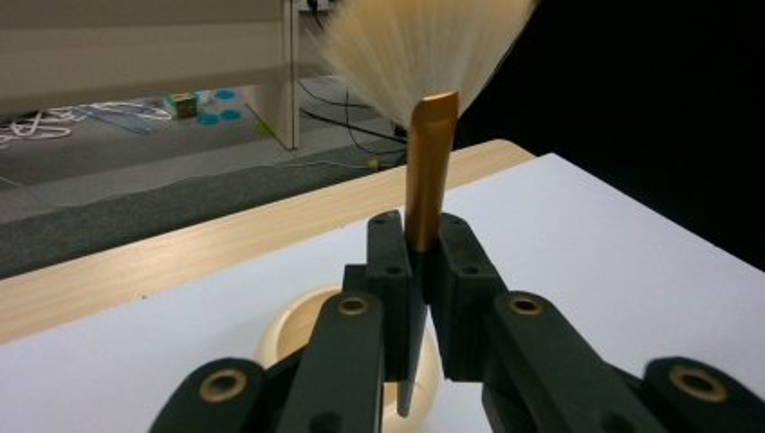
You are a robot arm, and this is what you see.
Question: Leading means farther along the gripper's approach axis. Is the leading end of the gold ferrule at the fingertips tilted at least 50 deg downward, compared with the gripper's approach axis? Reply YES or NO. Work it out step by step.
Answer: Ends: lower (421,252); upper (436,91)
Axis, upper to lower (right, down, forward): x=-0.02, y=0.82, z=0.57
Fingers: x=0.00, y=-0.30, z=0.95
Result: YES

